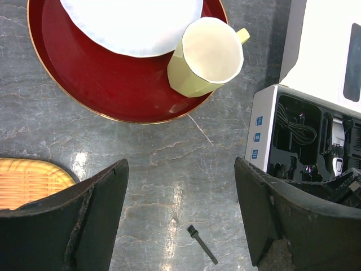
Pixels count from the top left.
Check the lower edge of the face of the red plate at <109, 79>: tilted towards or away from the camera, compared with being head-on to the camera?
Towards.
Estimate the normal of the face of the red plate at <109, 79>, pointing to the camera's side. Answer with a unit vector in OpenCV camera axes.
(0.28, -0.09, -0.96)
